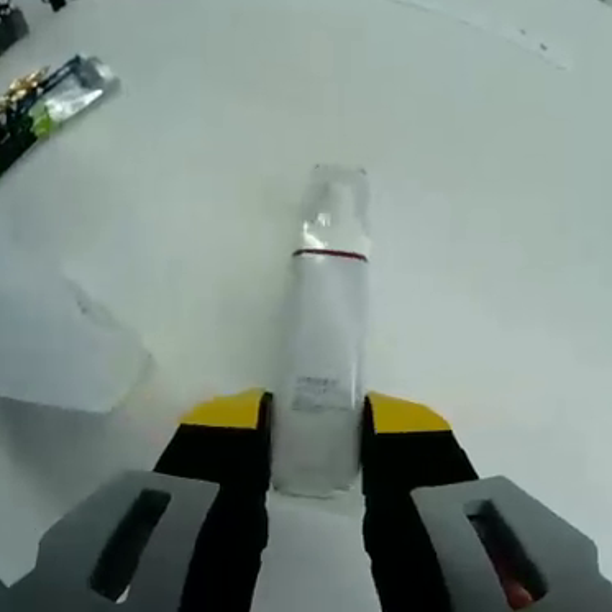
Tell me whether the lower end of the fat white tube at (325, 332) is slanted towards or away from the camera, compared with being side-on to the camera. Towards.
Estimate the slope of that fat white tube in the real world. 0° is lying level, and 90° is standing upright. 0°.
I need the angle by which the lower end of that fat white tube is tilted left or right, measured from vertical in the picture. 5° left.
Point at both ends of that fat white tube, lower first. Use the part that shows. (309, 496) and (338, 166)
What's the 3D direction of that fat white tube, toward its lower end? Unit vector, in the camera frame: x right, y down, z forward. x=-0.10, y=0.95, z=-0.30
